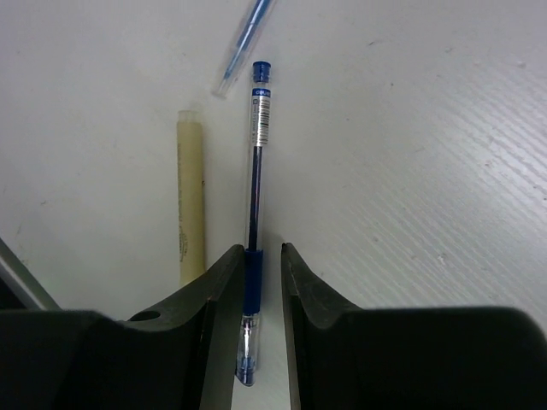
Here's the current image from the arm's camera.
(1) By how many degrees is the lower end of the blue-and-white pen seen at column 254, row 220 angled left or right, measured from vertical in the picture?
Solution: 2° left
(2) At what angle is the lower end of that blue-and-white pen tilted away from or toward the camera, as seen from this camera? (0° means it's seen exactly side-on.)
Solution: 5° away from the camera
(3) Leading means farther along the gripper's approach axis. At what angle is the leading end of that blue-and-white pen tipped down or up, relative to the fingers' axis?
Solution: 42° up
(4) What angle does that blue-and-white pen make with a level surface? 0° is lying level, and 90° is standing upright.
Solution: 4°
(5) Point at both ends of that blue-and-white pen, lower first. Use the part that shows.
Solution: column 247, row 385 and column 261, row 61
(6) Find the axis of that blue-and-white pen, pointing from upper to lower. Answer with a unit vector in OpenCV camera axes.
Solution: [-0.05, 1.00, 0.02]
